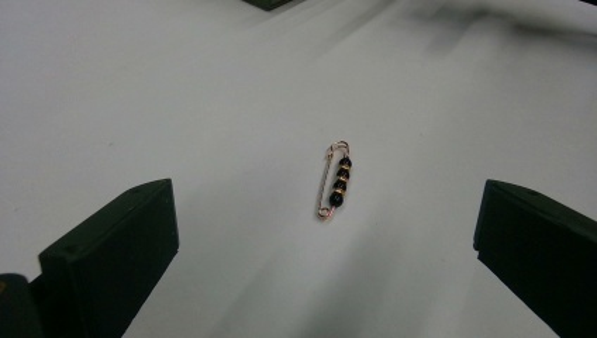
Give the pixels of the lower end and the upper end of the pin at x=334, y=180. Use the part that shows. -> x=326, y=220 and x=342, y=140
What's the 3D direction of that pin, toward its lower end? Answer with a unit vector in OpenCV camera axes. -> (-0.23, 0.74, -0.63)
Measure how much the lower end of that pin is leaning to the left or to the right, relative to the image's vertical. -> To the left by 11 degrees
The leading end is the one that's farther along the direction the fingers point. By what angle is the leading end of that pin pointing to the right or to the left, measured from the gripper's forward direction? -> To the right by 15 degrees
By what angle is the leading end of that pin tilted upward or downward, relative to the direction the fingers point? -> Upward by 32 degrees
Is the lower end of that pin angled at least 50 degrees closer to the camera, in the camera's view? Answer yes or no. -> No
